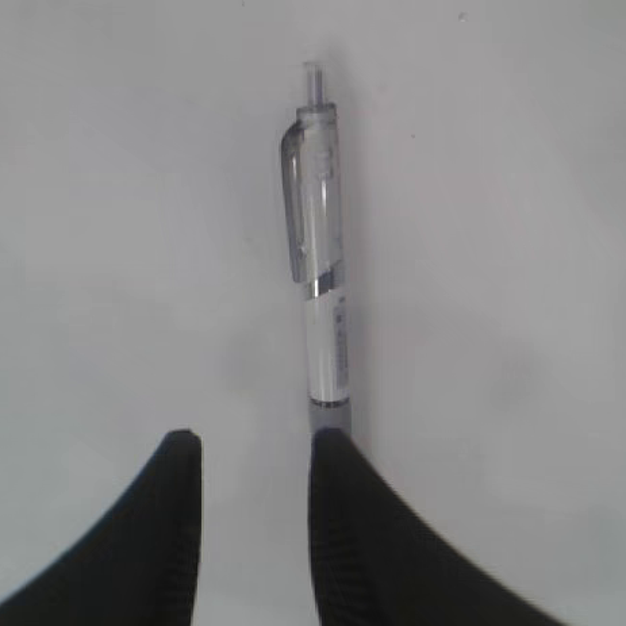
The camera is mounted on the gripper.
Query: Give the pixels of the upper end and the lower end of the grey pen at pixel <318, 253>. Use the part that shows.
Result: <303, 64> and <333, 434>
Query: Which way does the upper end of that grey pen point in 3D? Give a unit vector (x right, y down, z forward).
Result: [-0.08, -0.98, -0.19]
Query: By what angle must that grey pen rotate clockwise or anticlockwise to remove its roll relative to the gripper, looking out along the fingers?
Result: turn it 6 degrees clockwise
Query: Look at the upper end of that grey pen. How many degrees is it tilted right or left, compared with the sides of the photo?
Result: 5 degrees left
